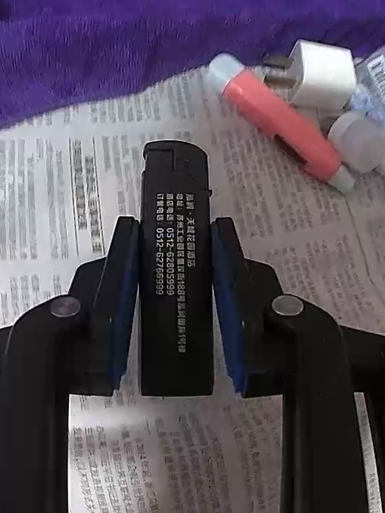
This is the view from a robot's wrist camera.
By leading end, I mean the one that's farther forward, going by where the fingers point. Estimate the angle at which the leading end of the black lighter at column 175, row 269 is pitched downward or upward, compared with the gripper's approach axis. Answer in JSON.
{"direction": "up", "degrees": 44}
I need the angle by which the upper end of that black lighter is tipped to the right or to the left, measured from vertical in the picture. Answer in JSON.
{"direction": "none", "degrees": 0}
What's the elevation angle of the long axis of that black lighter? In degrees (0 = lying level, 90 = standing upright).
2°
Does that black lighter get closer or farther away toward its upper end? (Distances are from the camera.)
farther away
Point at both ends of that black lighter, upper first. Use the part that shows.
column 176, row 140 and column 174, row 397
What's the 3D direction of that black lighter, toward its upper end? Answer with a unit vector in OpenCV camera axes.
(-0.01, -0.98, 0.21)
